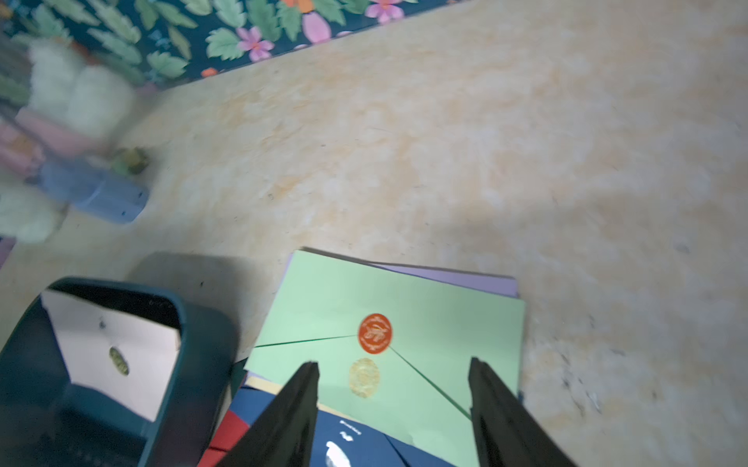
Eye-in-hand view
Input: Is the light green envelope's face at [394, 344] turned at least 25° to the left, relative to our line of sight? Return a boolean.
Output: False
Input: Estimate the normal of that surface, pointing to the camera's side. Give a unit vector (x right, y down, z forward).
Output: x=-0.30, y=-0.43, z=-0.85
